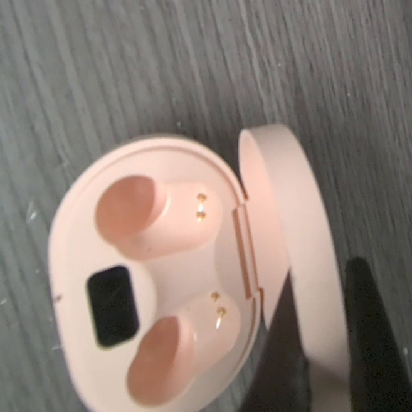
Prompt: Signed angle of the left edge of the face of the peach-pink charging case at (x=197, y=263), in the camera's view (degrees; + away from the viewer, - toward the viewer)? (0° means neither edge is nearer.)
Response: -13

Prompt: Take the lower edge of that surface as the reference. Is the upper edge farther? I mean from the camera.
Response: nope

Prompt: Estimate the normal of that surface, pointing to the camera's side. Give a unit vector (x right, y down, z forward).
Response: (0.23, 0.20, -0.95)

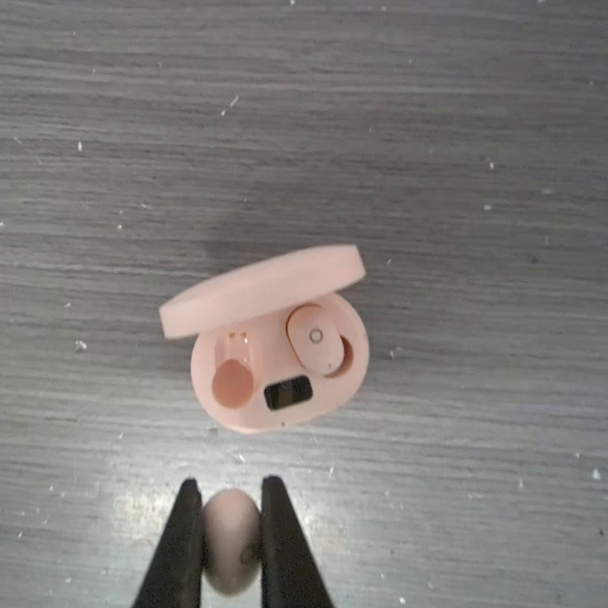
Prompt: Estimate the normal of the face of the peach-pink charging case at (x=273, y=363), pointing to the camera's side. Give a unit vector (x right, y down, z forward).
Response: (0.04, 0.17, -0.98)

